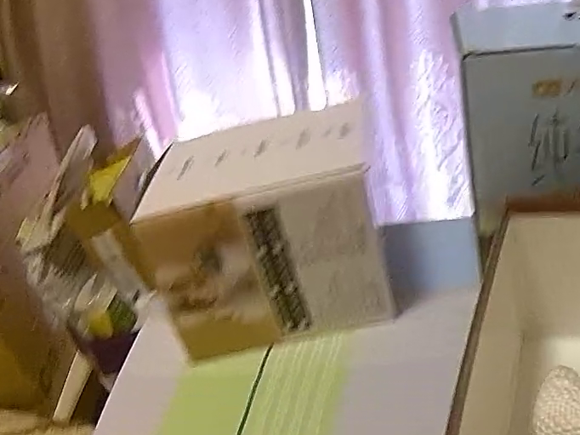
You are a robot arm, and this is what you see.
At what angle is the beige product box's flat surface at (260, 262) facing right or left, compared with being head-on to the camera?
left by 6°
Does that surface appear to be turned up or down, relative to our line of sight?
down
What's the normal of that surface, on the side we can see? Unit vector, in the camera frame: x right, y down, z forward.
(-0.06, 0.50, -0.86)
